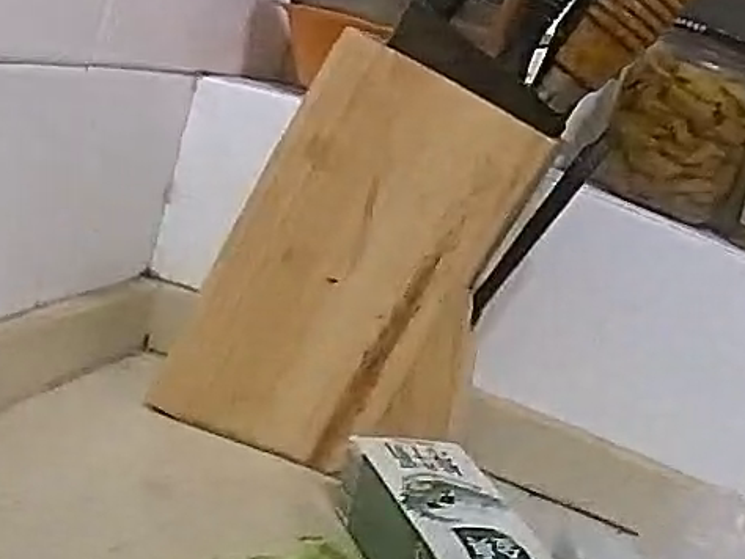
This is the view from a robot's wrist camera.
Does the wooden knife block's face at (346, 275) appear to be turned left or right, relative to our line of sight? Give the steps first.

Normal (right, down, forward): [-0.22, 0.13, -0.97]
Result: left

